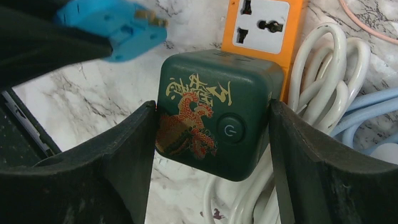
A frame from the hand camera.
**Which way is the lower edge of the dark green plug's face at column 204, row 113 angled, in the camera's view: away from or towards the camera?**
away

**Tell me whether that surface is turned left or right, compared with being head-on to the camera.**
left

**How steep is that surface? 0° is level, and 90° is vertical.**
1 degree

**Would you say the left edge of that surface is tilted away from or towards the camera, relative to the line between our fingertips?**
away

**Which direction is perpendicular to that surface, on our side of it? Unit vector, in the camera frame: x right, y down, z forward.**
x=-0.40, y=0.23, z=-0.88

